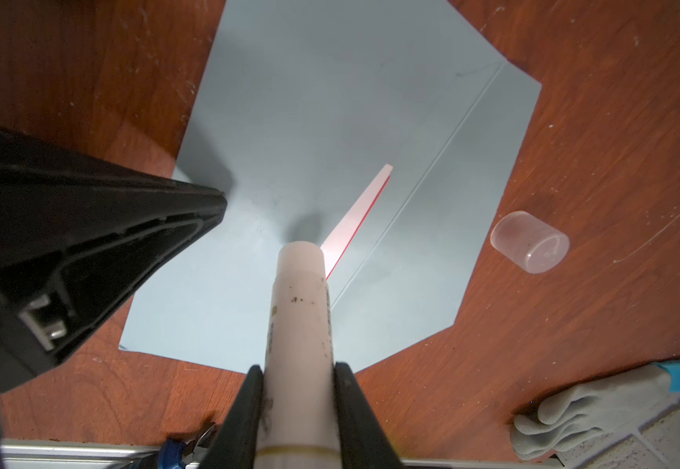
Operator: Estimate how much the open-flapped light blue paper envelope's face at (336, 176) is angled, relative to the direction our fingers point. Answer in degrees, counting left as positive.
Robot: -7
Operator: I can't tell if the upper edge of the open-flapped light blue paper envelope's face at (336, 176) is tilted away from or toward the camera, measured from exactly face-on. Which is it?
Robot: toward
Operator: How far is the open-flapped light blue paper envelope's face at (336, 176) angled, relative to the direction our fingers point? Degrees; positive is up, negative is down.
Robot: -4
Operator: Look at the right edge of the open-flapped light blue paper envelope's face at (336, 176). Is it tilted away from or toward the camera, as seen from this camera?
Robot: away
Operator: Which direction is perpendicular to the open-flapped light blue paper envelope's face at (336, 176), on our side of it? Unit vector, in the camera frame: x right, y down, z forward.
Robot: (0.27, 0.52, -0.81)
